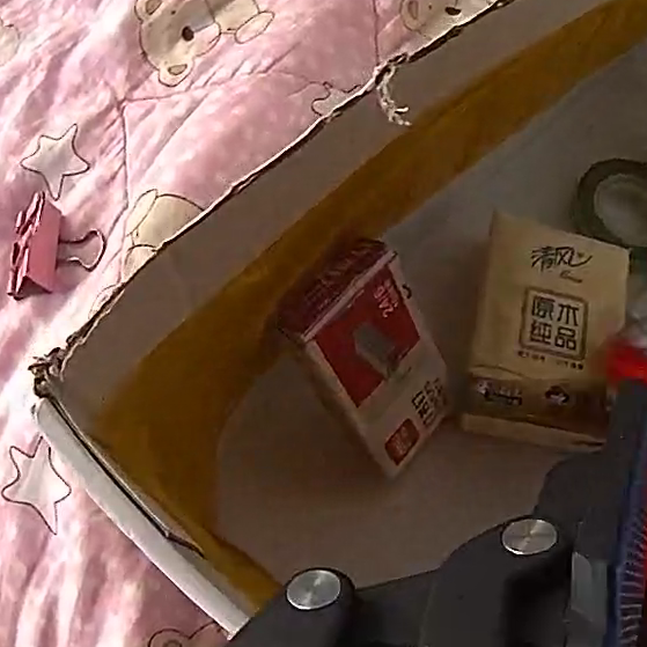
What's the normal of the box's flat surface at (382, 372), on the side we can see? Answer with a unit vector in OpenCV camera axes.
(0.61, 0.38, -0.70)
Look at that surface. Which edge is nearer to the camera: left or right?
The left edge.
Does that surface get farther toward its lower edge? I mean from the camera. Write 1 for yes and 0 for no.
1
